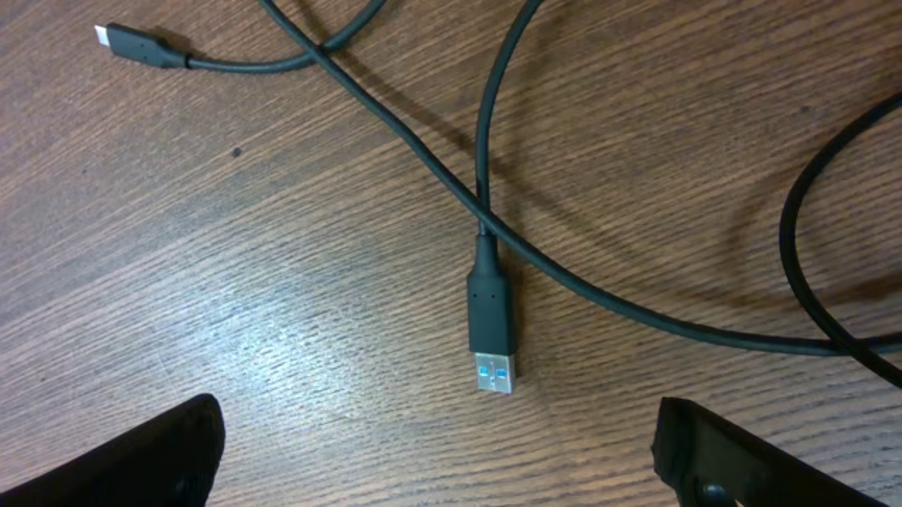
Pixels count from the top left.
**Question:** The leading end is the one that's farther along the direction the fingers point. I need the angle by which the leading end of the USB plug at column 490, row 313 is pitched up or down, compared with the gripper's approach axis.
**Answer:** 65 degrees up

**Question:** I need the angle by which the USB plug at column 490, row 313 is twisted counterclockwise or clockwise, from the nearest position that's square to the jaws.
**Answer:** 5 degrees counterclockwise

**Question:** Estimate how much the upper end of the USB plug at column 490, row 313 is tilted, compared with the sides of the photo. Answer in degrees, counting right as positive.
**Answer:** -5

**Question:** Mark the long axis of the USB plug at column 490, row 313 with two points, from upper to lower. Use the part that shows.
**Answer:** column 484, row 235 and column 496, row 394

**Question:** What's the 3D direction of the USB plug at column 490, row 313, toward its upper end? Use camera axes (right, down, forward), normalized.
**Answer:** [-0.08, -1.00, 0.00]

